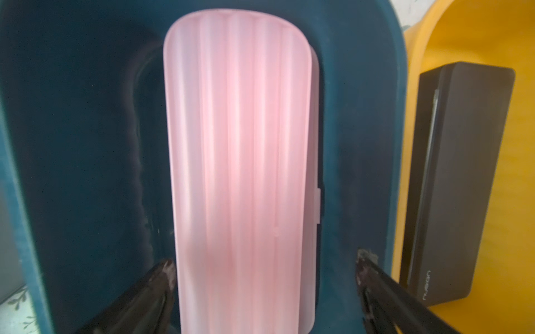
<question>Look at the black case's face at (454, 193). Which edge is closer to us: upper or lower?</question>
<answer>upper</answer>
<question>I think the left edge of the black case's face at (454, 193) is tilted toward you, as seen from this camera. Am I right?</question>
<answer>yep</answer>
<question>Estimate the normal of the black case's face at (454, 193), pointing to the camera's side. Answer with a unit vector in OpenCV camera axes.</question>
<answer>(0.24, 0.18, -0.95)</answer>
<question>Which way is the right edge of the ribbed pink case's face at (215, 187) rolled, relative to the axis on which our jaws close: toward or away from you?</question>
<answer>away</answer>
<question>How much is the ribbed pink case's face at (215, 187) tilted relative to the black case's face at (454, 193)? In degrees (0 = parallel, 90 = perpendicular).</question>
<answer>4°</answer>
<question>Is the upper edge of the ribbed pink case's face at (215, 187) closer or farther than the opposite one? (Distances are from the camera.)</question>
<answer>closer</answer>
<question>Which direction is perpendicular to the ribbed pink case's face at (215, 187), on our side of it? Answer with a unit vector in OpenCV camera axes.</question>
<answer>(0.18, 0.18, -0.97)</answer>
